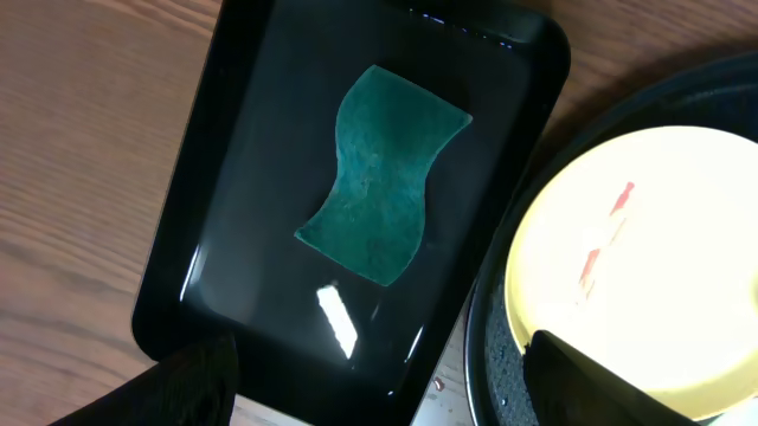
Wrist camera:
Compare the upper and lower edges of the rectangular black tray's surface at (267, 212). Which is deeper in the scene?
The lower edge.
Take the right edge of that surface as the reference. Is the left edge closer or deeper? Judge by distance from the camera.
Deeper.
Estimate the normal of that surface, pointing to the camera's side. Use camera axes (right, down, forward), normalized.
[-0.08, 0.14, -0.99]
